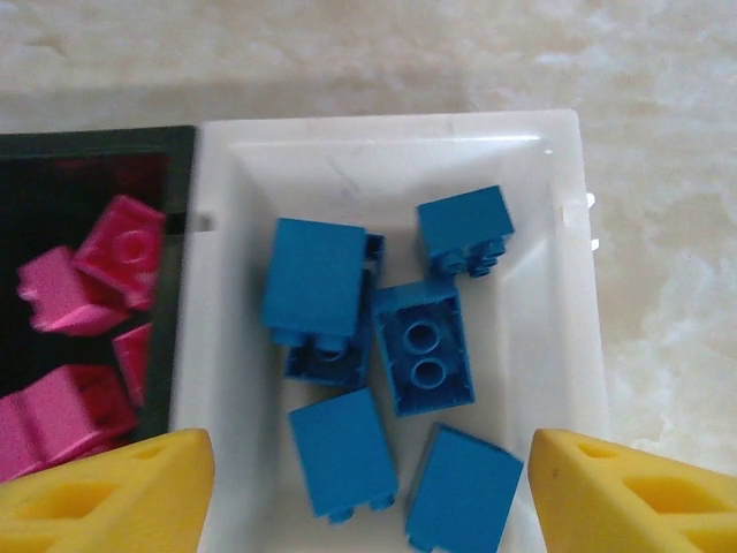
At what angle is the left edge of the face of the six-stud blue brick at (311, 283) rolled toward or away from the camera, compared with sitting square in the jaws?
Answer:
toward the camera by 1 degree
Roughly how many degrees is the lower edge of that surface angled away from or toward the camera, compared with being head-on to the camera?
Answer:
toward the camera by 13 degrees
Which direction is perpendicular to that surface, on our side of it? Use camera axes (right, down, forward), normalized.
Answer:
x=0.01, y=-0.24, z=-0.97
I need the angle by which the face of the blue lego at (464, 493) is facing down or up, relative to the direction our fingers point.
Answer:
up by 37 degrees
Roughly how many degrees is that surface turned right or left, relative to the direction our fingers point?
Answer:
left by 4 degrees
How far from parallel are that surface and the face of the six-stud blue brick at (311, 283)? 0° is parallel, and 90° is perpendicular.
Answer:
5 degrees
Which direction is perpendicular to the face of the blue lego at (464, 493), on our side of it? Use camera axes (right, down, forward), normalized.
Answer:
x=-0.06, y=-0.20, z=-0.98
